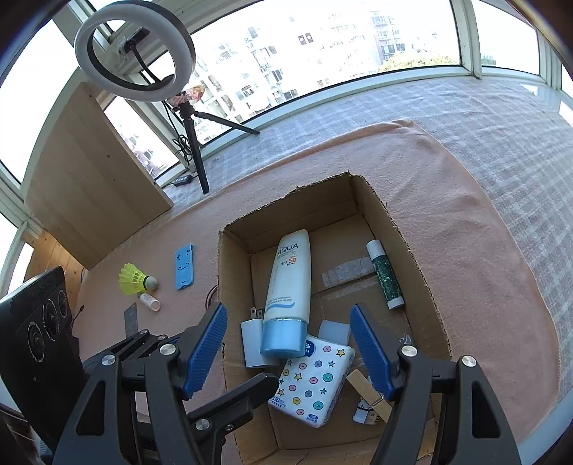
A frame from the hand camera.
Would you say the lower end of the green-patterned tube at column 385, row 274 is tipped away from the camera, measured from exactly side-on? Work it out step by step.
Ends: lower column 398, row 308; upper column 371, row 240
Axis, upper to lower (right, down, forward): [0.21, 0.80, -0.56]
Result: No

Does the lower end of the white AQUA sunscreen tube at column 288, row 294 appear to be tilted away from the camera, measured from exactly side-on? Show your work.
Ends: lower column 281, row 359; upper column 295, row 228
Axis, upper to lower (right, down, forward): [-0.10, 0.71, -0.70]
Result: No

